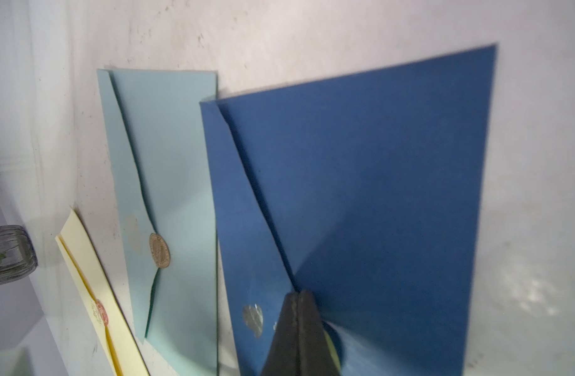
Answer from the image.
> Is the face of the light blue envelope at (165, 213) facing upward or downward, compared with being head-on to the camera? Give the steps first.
Normal (right, down, forward): [-0.50, 0.23, -0.83]
Result: Down.
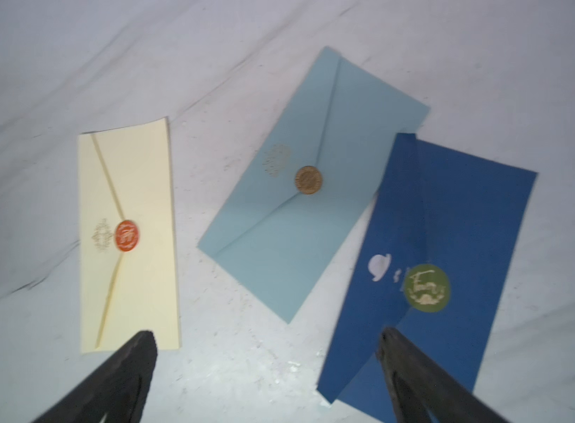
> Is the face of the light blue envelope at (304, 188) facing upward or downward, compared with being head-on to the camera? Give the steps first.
Normal (right, down, forward): [-0.08, -0.08, -0.99]
Result: Up.
